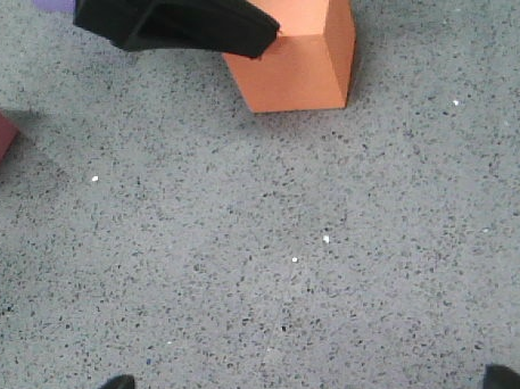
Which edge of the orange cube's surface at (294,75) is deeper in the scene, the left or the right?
Left.

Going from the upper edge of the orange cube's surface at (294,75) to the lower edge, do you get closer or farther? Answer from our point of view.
Farther.

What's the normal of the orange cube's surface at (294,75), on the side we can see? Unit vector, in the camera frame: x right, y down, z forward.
[-0.17, 0.85, -0.50]

